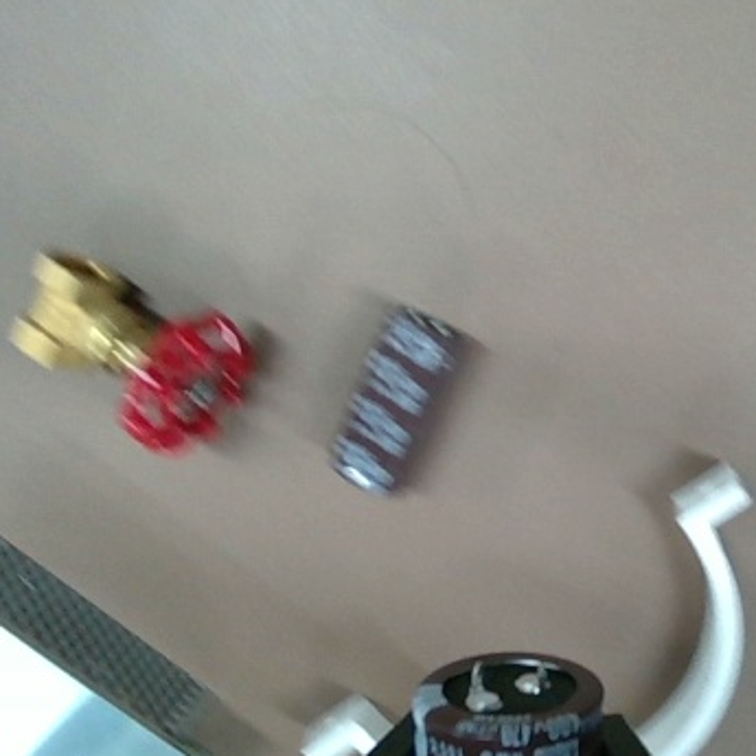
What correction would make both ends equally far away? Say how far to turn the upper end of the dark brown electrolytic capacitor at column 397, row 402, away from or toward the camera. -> Turn it 14° away from the camera.
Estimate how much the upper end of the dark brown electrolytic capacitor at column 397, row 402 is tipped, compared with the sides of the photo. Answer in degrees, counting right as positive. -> 22
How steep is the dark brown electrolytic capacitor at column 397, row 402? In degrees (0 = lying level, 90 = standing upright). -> 2°.
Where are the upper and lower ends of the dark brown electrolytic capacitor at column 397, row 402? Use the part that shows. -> column 431, row 317 and column 362, row 487
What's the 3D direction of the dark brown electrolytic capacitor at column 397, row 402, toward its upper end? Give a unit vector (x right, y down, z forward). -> x=0.36, y=-0.91, z=-0.22
